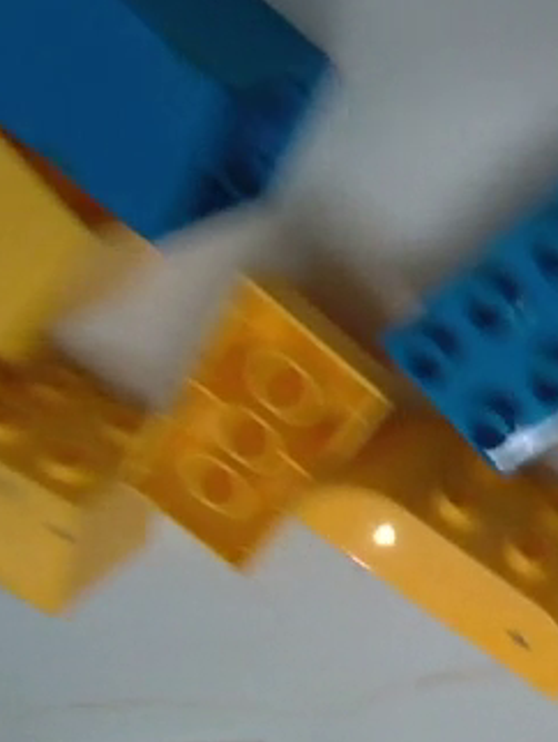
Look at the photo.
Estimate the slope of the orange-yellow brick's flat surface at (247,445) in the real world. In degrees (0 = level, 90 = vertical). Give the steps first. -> Normal (right, down, forward): (-0.55, 0.38, -0.75)
Up: (-0.53, 0.41, -0.74)
Result: 2 degrees
